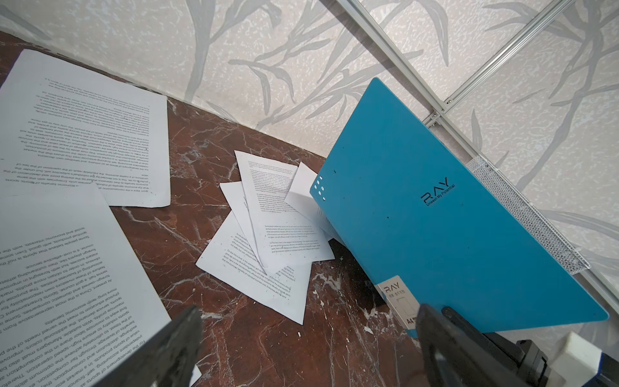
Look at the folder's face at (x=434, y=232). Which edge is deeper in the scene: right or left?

The left edge

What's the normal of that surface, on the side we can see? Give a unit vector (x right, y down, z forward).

x=-0.79, y=0.25, z=-0.56

